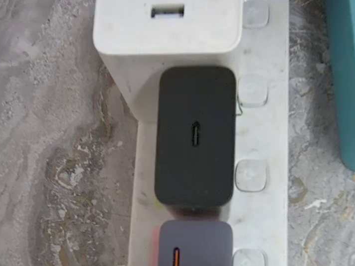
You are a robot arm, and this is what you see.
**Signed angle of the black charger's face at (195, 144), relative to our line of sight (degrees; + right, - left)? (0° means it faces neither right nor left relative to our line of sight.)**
-5

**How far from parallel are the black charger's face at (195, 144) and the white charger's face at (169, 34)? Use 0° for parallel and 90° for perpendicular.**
1 deg

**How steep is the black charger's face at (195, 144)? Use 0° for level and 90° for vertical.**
1 deg

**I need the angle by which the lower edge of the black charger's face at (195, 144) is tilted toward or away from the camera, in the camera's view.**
Toward the camera by 21 deg

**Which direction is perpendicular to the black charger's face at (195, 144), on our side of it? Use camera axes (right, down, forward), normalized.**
[-0.13, -0.38, -0.92]

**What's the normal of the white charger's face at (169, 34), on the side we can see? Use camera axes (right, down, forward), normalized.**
[-0.13, -0.36, -0.92]

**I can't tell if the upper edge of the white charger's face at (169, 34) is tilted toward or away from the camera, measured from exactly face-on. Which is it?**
Away from the camera

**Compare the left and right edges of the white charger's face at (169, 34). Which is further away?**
The left edge

